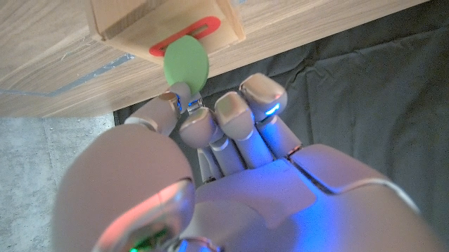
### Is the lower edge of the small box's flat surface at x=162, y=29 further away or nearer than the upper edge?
further away

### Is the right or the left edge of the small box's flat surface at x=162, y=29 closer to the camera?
left

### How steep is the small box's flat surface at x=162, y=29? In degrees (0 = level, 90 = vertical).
1°

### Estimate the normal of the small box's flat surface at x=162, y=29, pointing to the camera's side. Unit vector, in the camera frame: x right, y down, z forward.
[0.22, 0.97, 0.00]

